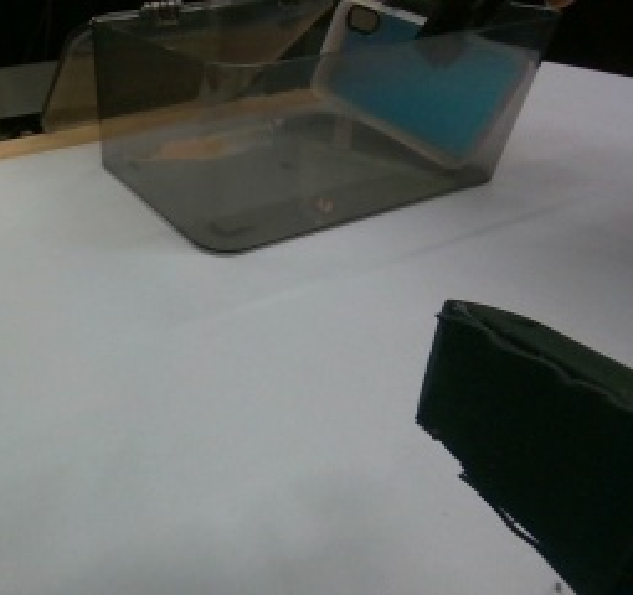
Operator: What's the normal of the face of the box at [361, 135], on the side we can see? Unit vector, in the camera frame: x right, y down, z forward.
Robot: [0.63, 0.52, -0.58]
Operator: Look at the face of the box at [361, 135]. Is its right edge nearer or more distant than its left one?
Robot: More distant
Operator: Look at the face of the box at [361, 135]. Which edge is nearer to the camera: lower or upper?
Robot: The upper edge
